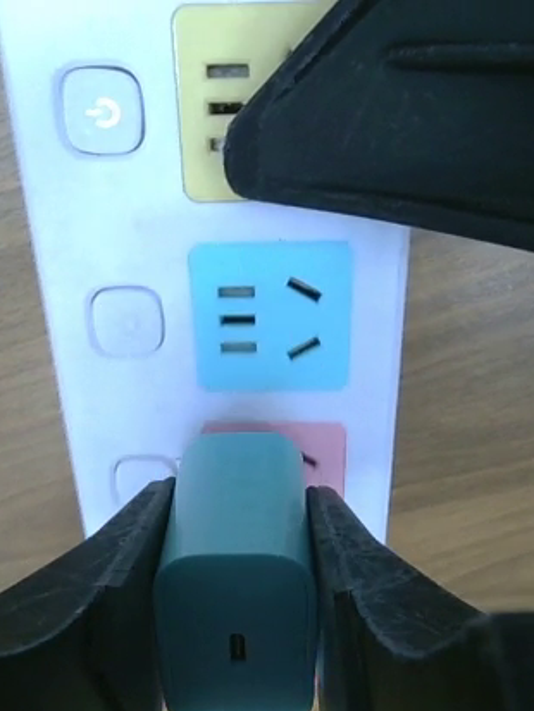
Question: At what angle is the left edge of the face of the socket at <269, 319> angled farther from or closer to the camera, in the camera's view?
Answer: 0°

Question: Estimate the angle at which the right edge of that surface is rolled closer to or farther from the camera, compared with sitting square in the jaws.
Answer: 0°

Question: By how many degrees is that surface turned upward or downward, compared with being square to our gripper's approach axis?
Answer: up by 22°

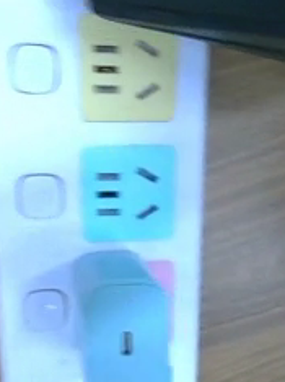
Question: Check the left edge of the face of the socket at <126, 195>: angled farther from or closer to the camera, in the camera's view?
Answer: closer

